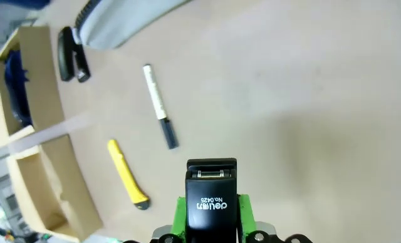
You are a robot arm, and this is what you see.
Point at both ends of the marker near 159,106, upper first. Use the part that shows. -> 145,64 and 173,148
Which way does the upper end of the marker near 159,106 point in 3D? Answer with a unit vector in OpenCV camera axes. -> [-0.32, -0.95, -0.02]
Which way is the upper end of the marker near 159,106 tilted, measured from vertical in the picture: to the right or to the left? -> left
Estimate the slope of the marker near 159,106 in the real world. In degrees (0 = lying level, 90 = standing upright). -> 3°
